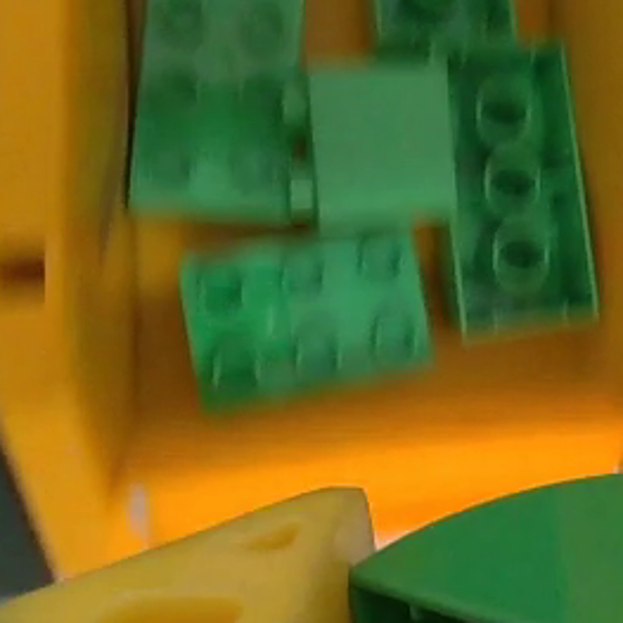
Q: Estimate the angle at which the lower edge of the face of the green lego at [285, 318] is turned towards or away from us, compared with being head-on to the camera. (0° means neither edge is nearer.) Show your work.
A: Normal (right, down, forward): (0.08, 0.03, -1.00)
Result: away from us by 2 degrees
